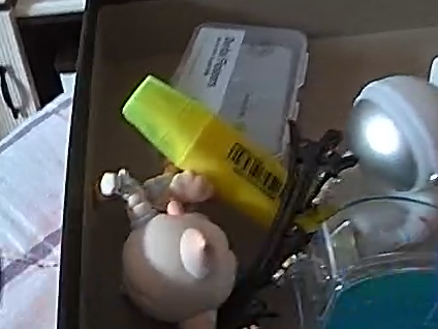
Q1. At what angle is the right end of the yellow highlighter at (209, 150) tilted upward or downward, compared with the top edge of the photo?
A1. down by 37 degrees

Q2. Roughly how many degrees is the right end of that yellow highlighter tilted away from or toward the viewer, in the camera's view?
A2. away by 1 degree

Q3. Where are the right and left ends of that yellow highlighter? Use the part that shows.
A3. (287, 208) and (132, 91)

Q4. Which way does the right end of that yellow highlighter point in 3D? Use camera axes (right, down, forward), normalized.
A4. x=0.80, y=0.60, z=0.05

